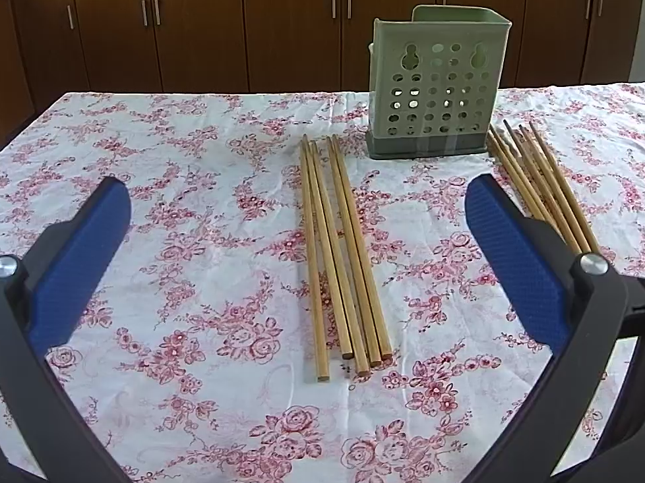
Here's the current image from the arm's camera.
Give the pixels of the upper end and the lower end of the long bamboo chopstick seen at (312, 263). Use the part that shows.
(302, 144) and (323, 381)
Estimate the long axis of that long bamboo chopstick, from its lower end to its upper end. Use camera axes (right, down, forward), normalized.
(-0.09, -0.71, 0.70)
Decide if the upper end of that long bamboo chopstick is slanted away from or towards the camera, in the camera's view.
away from the camera
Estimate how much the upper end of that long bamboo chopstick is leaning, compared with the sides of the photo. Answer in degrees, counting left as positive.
5
